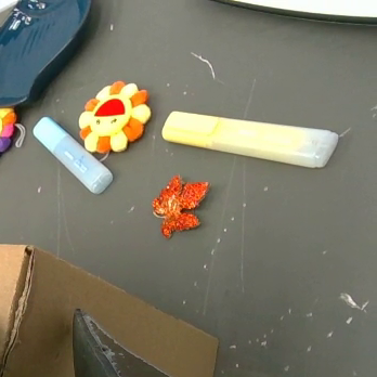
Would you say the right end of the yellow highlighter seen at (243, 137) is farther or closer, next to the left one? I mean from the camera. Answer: Closer.
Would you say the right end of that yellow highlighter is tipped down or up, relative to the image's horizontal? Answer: Down.
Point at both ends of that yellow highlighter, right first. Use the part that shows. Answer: (332, 154) and (164, 123)
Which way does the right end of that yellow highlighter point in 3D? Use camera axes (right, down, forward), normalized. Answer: [0.83, 0.28, -0.48]
